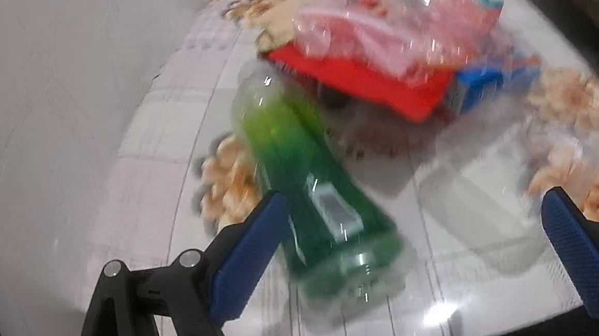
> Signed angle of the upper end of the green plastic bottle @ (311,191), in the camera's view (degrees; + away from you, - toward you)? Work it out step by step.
Ends: upper (258,72); lower (378,302)
Axis, lower to upper (right, down, forward): (-0.34, -0.69, 0.64)
Result: 42
